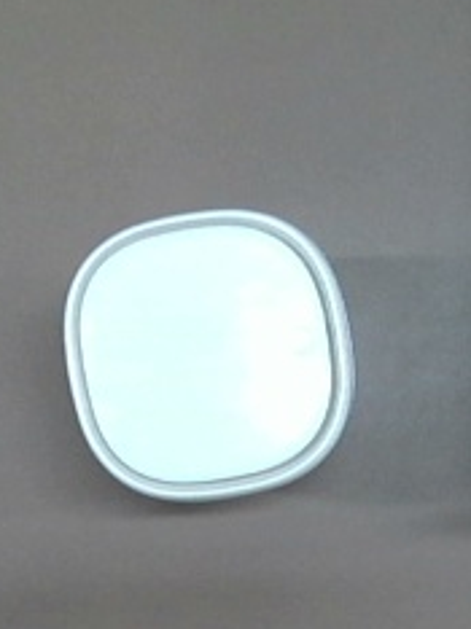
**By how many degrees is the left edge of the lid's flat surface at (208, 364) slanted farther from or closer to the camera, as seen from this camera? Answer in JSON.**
{"direction": "farther", "degrees": 7}

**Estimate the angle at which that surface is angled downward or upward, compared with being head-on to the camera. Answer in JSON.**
{"direction": "up", "degrees": 6}

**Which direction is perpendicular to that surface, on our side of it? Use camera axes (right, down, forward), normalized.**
[-0.10, -0.14, -0.98]

